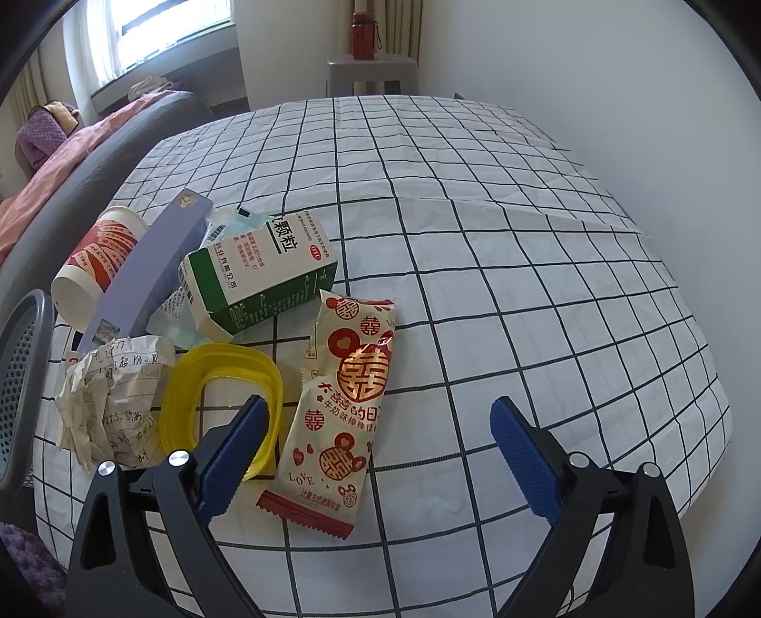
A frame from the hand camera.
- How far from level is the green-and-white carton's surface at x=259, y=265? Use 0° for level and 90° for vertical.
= 30 degrees
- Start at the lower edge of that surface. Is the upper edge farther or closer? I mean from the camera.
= farther
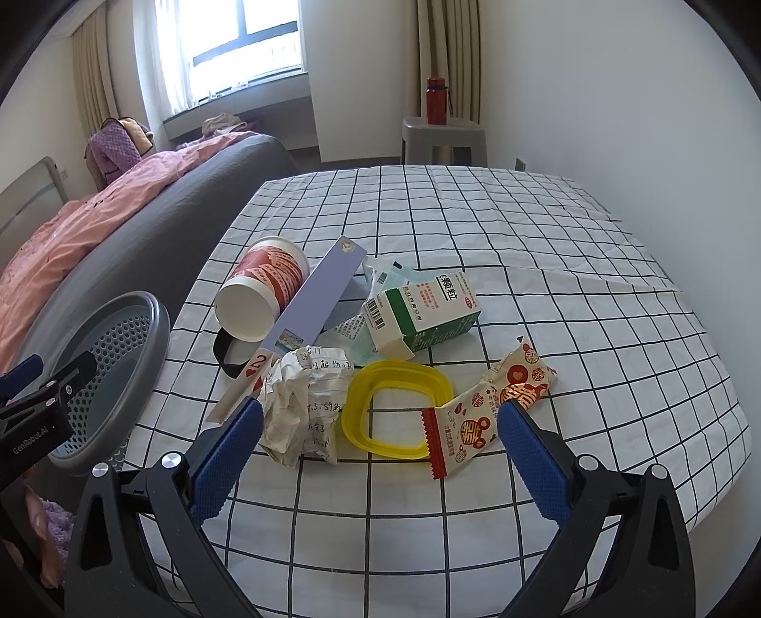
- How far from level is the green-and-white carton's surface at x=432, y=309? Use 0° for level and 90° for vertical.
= 30 degrees
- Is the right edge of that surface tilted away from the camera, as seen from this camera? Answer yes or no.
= yes
